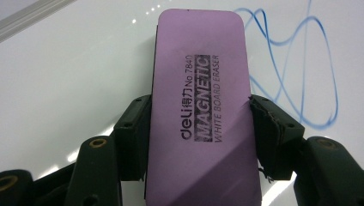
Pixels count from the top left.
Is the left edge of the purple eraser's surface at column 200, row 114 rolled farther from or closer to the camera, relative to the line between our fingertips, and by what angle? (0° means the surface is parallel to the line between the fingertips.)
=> Closer by 2°.
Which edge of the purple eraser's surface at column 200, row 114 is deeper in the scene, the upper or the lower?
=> Upper.
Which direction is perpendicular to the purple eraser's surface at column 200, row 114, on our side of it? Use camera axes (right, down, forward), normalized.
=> (0.04, -0.26, -0.96)
